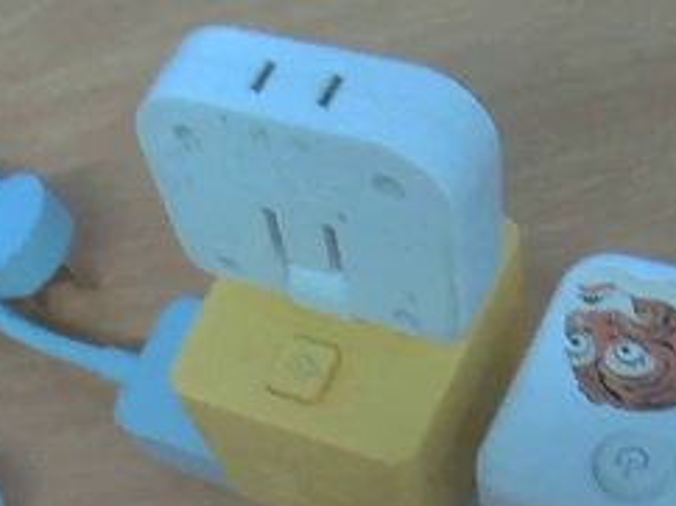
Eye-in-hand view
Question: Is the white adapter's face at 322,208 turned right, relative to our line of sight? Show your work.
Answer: Normal (right, down, forward): x=-0.43, y=0.74, z=-0.51
Result: nope

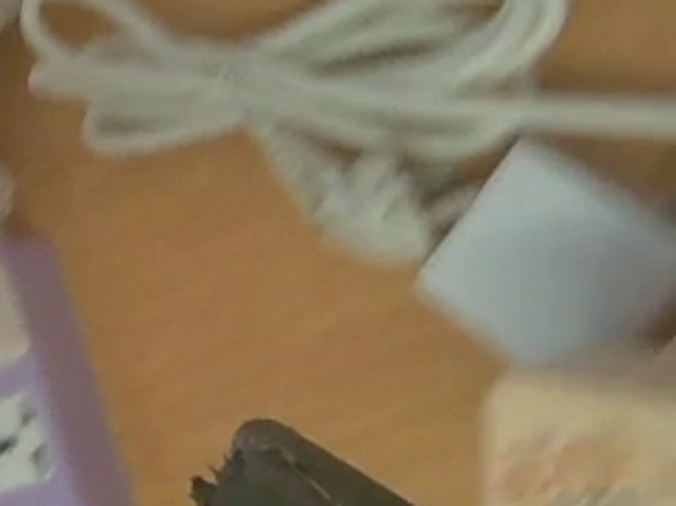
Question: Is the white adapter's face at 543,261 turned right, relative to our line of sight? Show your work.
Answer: Normal (right, down, forward): x=-0.48, y=0.04, z=-0.88
Result: nope

